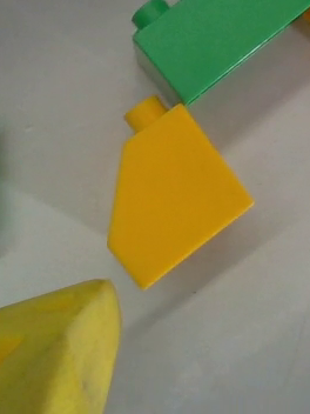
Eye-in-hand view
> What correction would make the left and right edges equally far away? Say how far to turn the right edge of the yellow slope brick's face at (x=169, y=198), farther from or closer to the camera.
0°
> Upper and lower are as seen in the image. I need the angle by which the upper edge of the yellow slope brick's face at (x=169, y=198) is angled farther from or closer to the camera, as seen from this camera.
5° closer
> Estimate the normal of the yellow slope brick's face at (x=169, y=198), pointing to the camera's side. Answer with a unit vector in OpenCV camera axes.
(-0.04, 0.10, -0.99)
